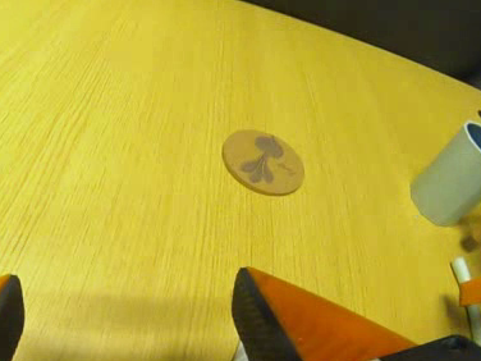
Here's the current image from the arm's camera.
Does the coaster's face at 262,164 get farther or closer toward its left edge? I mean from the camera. closer
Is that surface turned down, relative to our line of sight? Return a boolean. false
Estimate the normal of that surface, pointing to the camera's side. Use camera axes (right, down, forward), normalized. (0.40, -0.58, -0.71)
